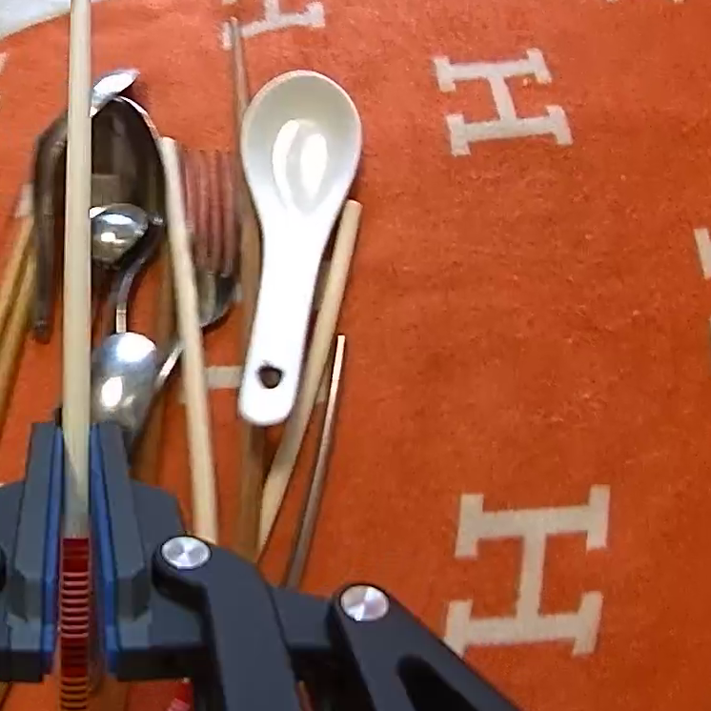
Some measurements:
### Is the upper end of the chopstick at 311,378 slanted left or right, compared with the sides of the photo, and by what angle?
Right by 16°

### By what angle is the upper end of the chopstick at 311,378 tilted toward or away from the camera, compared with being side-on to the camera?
Away by 14°

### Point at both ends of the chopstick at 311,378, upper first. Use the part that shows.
353,200 and 252,552

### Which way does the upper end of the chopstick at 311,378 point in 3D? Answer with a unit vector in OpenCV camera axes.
[0.23, -0.93, 0.27]

